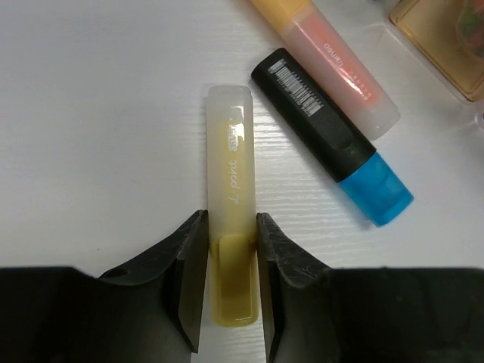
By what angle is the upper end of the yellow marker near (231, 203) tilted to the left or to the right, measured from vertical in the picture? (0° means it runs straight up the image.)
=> Left by 2°.
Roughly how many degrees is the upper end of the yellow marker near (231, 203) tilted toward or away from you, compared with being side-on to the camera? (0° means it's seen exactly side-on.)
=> Away by 3°.
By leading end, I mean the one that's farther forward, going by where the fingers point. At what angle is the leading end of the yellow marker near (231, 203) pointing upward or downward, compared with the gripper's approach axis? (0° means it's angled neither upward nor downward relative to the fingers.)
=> Up by 34°.
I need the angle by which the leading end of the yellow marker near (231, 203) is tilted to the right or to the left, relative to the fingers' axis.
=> Left by 2°.
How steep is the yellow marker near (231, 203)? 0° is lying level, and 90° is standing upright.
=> 2°.
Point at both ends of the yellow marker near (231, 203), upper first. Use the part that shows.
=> (226, 85) and (236, 326)
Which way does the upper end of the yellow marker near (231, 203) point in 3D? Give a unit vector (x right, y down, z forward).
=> (-0.04, -0.99, 0.11)
